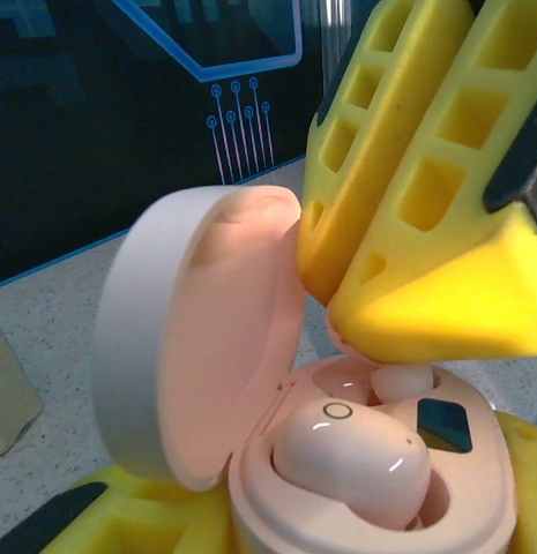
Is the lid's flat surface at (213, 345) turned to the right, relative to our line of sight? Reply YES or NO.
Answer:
YES
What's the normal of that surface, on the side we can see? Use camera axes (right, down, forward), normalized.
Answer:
x=0.95, y=0.02, z=-0.32
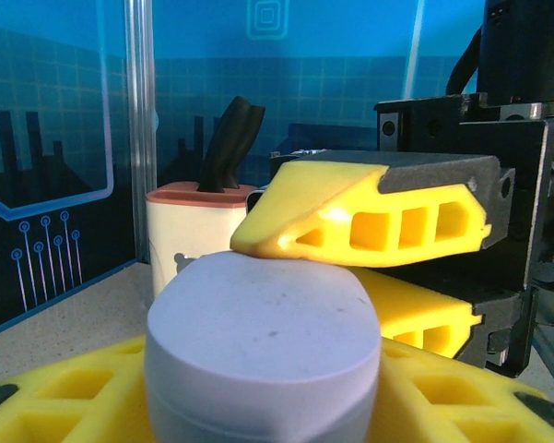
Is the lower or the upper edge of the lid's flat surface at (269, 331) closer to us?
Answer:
Lower.
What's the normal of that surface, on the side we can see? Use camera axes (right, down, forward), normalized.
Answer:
x=0.11, y=-0.94, z=-0.32
